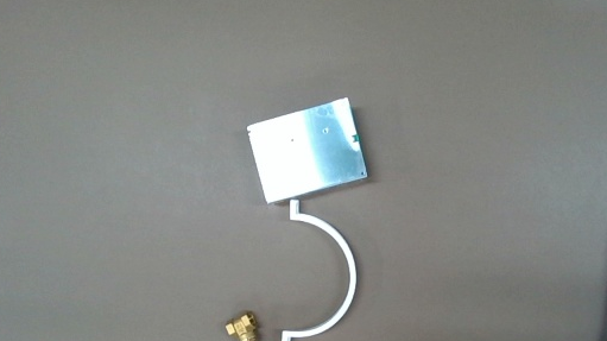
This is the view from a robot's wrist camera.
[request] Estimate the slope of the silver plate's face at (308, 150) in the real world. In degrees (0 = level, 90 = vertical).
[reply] 2°
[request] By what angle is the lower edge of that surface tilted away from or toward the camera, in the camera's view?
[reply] toward the camera by 6°
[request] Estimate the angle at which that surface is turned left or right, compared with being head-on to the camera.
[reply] left by 7°
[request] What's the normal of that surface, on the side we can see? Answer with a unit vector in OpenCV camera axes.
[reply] x=-0.14, y=-0.06, z=-0.99
